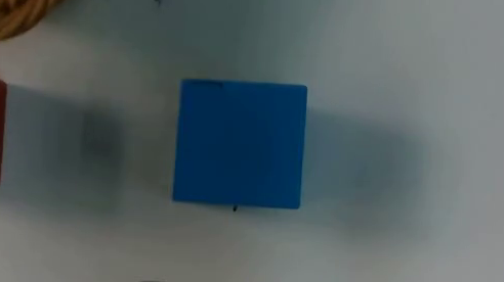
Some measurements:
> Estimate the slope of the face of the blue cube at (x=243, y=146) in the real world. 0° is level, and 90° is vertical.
1 degree
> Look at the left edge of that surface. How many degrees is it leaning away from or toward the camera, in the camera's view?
3 degrees toward
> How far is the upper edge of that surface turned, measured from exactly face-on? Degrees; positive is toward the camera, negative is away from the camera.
-5
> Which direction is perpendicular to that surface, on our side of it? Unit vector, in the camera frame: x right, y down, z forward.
(0.07, -0.10, -0.99)
